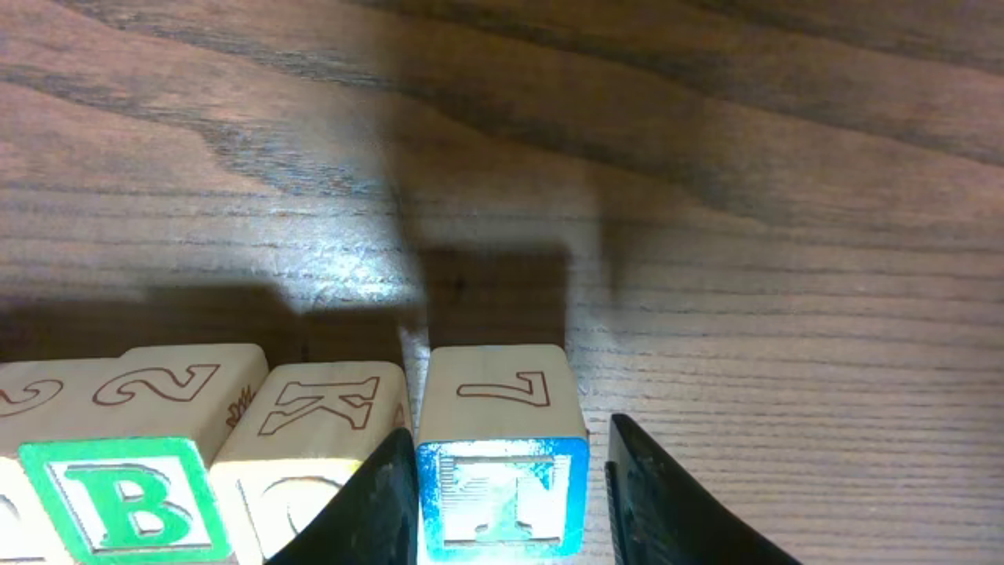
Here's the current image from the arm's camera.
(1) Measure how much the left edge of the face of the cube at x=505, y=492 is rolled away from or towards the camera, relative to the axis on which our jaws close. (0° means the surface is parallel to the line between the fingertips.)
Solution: 3 degrees towards.
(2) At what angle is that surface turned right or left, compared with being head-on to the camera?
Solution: 5 degrees right.
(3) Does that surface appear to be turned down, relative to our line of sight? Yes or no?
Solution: Yes.
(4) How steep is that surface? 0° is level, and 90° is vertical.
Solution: 3 degrees.
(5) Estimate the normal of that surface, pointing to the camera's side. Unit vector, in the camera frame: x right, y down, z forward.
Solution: [0.06, 0.36, -0.93]
